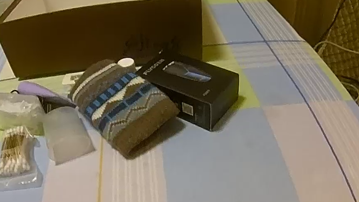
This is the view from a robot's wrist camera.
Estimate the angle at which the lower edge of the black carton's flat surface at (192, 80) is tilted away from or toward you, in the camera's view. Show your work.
Normal (right, down, forward): [-0.04, -0.77, -0.63]
Result: toward by 54°

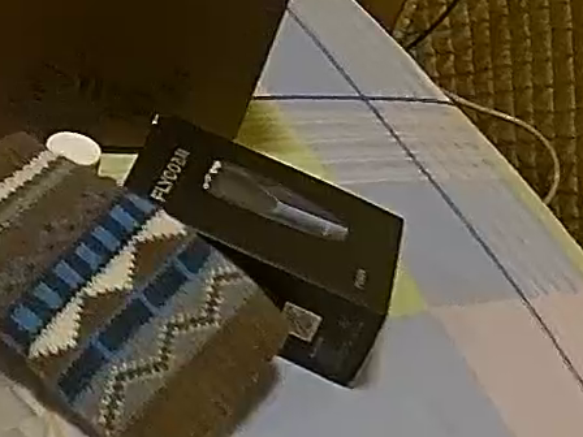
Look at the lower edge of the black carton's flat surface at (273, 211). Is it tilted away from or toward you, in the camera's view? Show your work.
Normal (right, down, forward): [0.35, -0.75, -0.56]
Result: toward

